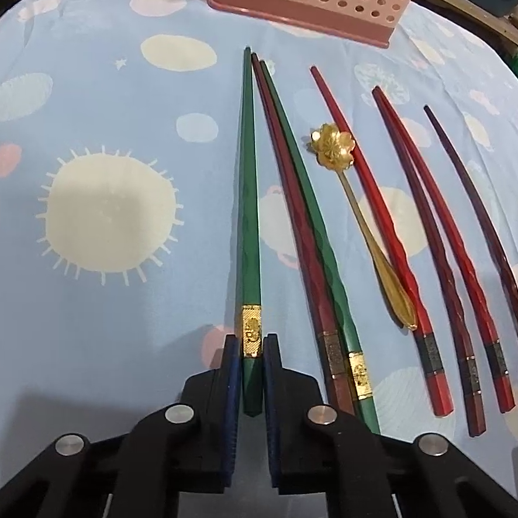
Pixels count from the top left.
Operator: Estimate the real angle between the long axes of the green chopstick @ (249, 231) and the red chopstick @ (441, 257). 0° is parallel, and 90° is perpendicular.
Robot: 3°
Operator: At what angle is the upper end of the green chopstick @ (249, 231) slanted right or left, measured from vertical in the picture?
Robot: left by 1°
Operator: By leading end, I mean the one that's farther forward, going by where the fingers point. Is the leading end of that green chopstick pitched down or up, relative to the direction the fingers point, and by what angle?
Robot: up by 44°
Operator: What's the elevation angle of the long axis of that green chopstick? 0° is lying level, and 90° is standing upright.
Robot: 2°
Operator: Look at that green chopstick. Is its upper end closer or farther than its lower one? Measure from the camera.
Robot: farther
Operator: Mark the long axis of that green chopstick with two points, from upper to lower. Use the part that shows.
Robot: (246, 47) and (252, 416)
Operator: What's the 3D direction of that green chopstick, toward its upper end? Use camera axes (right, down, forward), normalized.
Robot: [-0.03, -0.87, 0.49]
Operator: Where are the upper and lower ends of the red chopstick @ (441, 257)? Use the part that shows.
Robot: (374, 87) and (476, 435)
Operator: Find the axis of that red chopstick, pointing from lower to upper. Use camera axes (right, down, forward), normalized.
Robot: [-0.06, -0.89, 0.46]
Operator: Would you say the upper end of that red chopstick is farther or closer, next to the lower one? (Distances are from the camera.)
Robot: farther
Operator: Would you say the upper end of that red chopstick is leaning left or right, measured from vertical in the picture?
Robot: left
